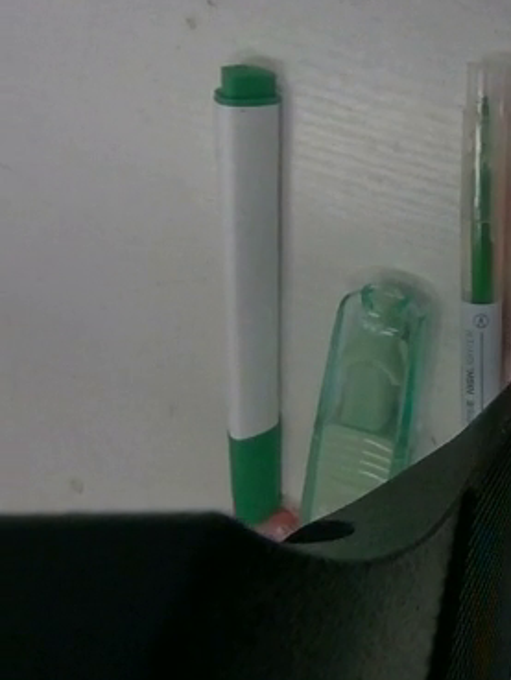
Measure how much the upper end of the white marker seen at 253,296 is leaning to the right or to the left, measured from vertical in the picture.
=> to the left by 1°
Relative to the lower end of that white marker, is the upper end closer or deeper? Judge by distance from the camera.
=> closer
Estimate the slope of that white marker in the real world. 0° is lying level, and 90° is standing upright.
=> 1°
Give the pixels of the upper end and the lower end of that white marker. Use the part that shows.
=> 249,64 and 259,527
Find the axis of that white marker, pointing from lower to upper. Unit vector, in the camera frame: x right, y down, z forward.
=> x=-0.03, y=-0.88, z=-0.47
